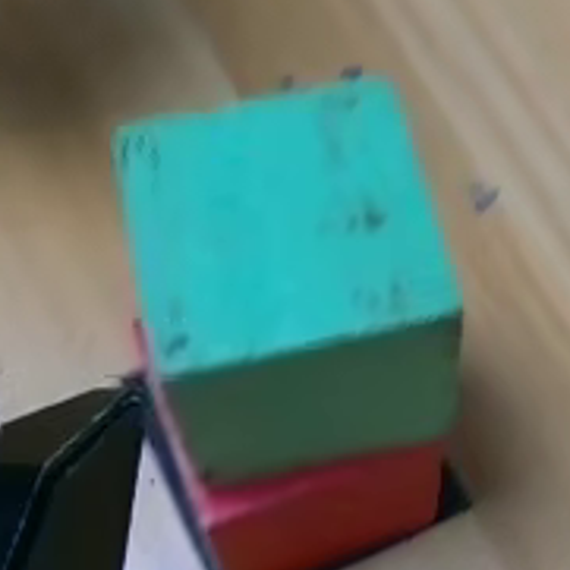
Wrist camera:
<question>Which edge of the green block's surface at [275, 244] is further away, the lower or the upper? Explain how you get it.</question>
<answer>Normal (right, down, forward): [-0.11, -0.55, -0.83]
Result: The upper edge</answer>
